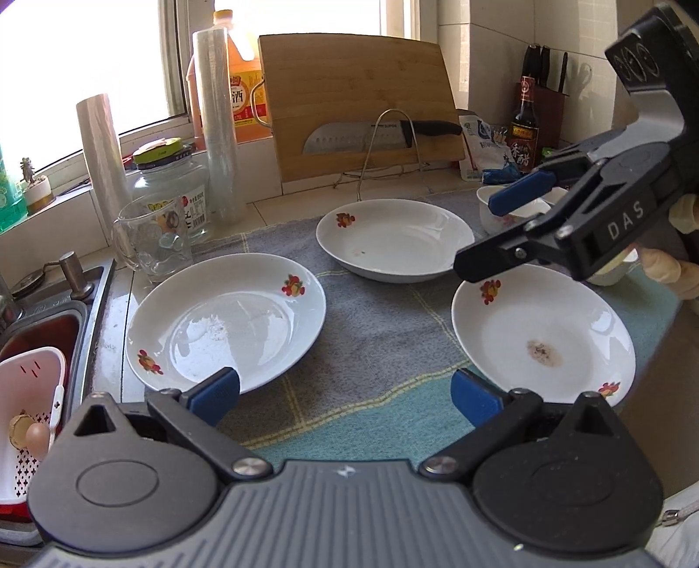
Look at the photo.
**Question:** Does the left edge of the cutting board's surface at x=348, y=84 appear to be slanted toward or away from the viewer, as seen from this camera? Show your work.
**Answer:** Normal (right, down, forward): x=0.40, y=0.17, z=-0.90
Result: Toward

